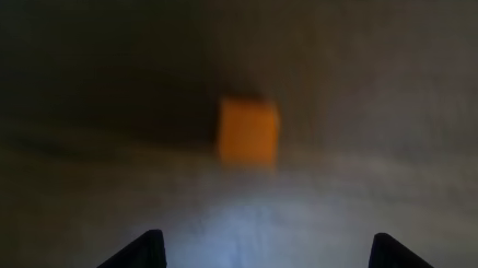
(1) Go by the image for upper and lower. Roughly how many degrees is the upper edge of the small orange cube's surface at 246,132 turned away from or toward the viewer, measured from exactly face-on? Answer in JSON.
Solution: {"direction": "toward", "degrees": 4}
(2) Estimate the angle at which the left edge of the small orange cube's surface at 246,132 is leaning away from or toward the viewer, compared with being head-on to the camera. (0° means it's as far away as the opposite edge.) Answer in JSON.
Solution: {"direction": "toward", "degrees": 1}
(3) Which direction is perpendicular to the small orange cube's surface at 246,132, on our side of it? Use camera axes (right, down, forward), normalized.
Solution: x=0.00, y=0.08, z=-1.00
